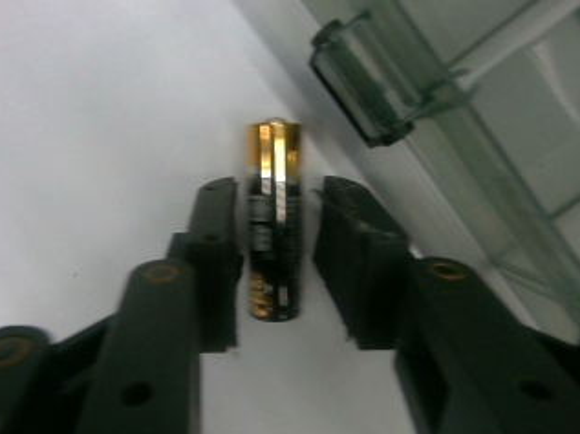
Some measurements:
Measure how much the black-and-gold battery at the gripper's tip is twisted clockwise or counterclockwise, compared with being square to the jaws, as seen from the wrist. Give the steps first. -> Ends: upper (271, 119); lower (278, 319)
Axis, lower to upper (right, down, forward): (-0.03, -0.99, -0.15)
Fingers: (-0.10, -0.30, 0.95)
Result: counterclockwise by 3°
